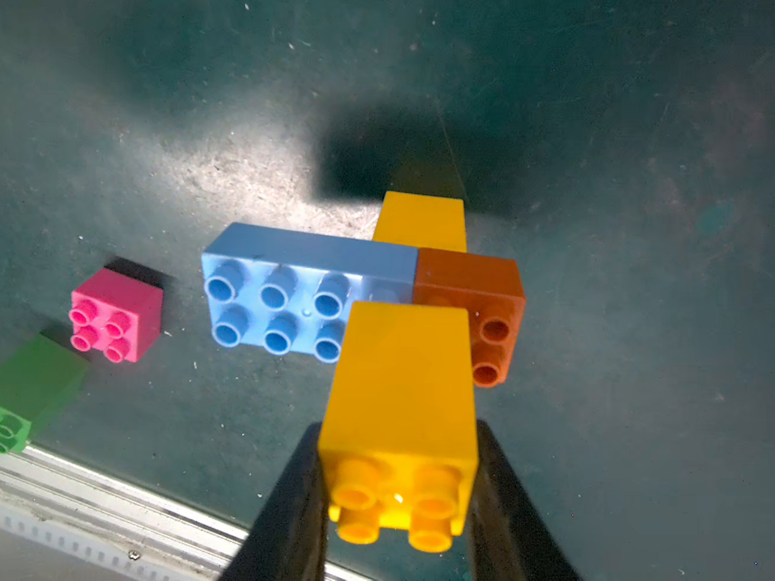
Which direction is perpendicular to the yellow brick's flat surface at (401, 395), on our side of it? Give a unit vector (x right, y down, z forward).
[0.02, -0.69, -0.72]
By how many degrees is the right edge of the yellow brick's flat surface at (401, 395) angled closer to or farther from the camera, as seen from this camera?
Farther by 3°.
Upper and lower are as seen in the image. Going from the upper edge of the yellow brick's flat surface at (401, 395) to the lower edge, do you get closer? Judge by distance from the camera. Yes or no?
Yes.
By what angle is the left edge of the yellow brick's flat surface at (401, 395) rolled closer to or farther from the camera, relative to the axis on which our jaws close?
Closer by 1°.
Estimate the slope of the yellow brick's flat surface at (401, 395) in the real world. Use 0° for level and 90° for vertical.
79°.
